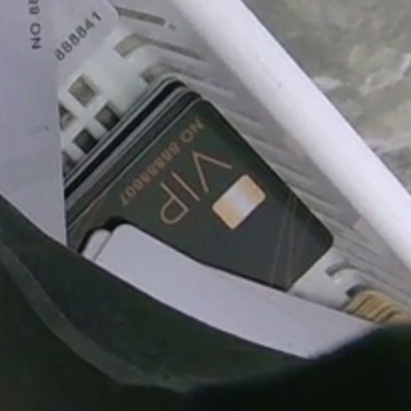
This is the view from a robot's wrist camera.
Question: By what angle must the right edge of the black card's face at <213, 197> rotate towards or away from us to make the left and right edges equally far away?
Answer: turn it towards us by 31 degrees

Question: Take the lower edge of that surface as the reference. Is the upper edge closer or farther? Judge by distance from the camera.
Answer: closer

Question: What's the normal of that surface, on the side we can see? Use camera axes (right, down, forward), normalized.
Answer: x=0.47, y=0.38, z=-0.79

